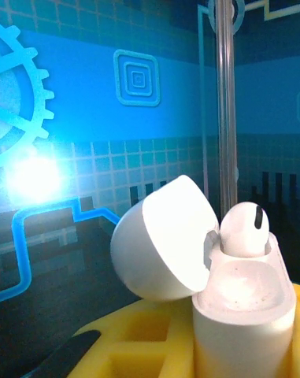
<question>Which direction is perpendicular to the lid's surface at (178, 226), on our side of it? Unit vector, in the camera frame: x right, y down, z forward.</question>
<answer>x=0.70, y=-0.57, z=-0.42</answer>
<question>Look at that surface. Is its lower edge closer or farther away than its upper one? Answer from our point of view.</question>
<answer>closer</answer>
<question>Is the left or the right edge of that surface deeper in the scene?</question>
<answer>right</answer>
